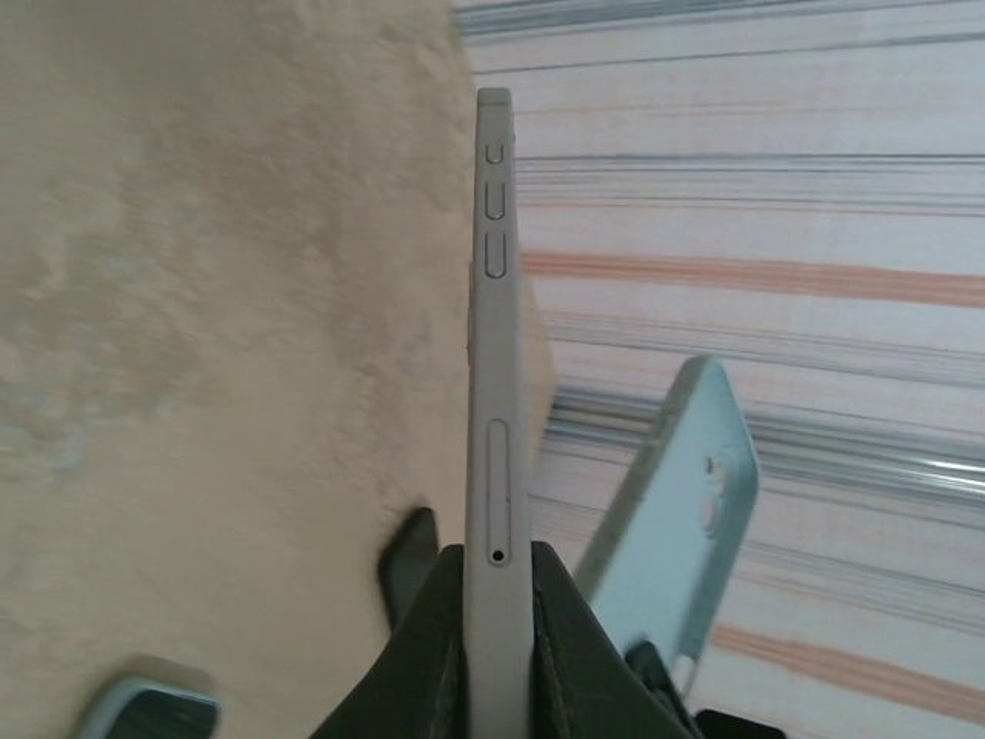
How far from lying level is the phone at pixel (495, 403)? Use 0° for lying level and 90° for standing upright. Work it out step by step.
Ends: upper (493, 88); lower (498, 738)
Axis, lower to upper (right, down, forward): [0.00, -0.86, 0.52]
Up: [0.92, 0.13, -0.36]
Result: 17°
